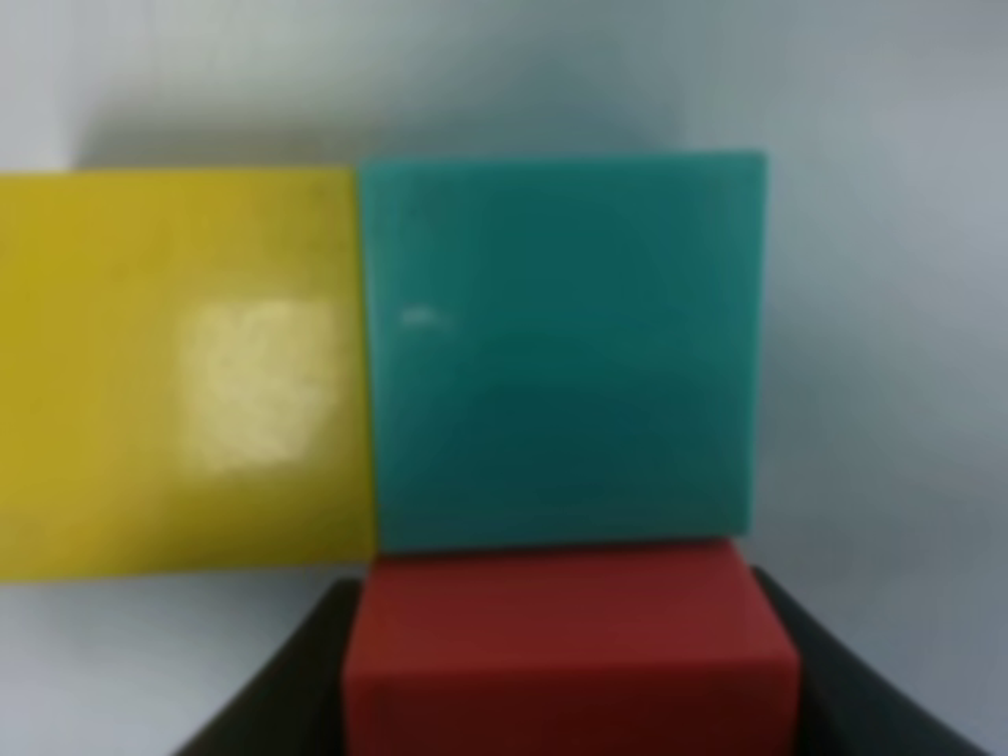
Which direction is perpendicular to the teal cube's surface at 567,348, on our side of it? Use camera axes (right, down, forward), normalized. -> x=0.06, y=0.21, z=-0.98
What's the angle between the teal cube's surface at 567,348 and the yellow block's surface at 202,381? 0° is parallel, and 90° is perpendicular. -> 1°
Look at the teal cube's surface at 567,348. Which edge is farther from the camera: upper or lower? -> the lower edge
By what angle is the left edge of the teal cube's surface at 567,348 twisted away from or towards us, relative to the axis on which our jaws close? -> 2° towards us
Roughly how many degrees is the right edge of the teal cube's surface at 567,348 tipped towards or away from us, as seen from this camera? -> 7° away from us
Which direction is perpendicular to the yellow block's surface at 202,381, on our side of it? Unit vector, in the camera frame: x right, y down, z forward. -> x=0.07, y=0.20, z=-0.98
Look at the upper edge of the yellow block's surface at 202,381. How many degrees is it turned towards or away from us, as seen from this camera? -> 12° towards us
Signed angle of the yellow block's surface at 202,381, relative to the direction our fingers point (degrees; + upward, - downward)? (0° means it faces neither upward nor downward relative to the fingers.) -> 11
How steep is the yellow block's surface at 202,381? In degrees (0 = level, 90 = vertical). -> 3°
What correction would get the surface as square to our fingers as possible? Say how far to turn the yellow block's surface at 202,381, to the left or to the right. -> turn it 2° to the left
